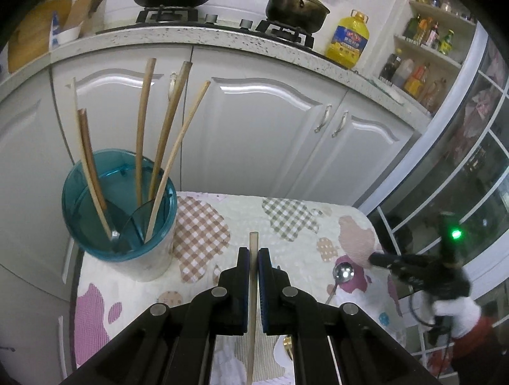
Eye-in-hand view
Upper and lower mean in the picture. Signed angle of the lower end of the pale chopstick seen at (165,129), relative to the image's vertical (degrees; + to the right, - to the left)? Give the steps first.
Ends: lower (151,200); upper (189,61)
Result: -15
